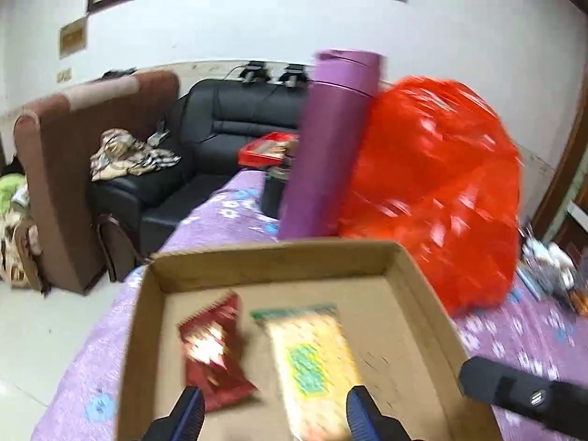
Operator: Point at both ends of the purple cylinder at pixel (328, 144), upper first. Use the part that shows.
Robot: (355, 47) and (300, 244)
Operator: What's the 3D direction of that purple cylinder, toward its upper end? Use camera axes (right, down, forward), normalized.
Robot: x=0.23, y=-0.90, z=-0.36
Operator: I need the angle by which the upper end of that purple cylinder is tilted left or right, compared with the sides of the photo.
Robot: 16° right.
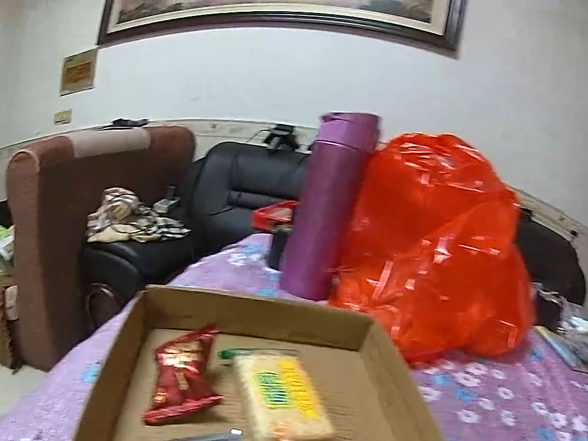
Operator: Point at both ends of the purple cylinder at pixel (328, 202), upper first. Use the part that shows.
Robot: (354, 108) and (302, 298)
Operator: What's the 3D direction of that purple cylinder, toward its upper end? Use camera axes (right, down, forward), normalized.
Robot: x=0.23, y=-0.97, z=-0.09
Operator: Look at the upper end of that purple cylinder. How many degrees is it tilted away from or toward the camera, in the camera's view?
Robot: 1° toward.
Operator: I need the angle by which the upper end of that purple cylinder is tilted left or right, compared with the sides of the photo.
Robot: 15° right.
